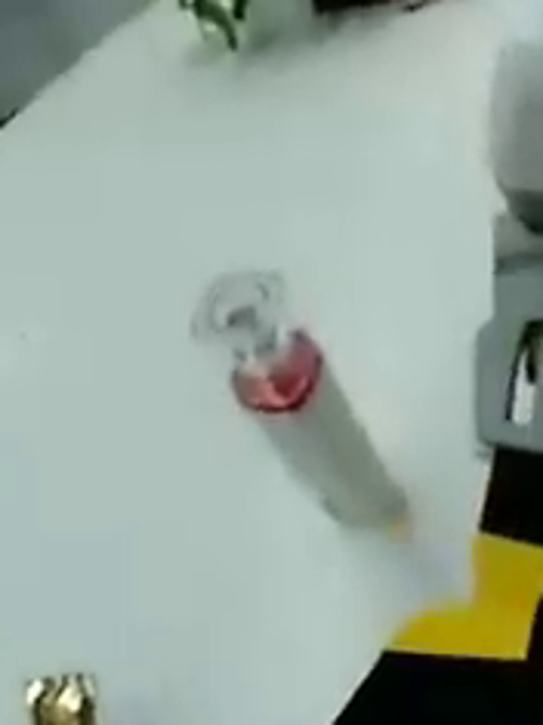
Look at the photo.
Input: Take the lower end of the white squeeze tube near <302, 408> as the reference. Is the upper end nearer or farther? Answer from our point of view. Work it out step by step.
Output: Ends: upper <223, 277>; lower <390, 532>
Axis, lower to upper (right, down, forward): x=-0.43, y=-0.67, z=-0.61
Result: nearer
